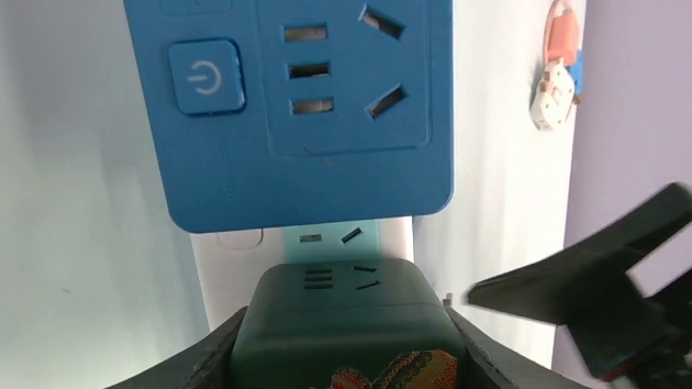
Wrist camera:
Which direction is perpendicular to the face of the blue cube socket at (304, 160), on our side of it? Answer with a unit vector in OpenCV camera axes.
[0.01, 0.18, -0.98]
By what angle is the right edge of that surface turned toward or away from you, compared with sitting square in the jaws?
away from me by 2°
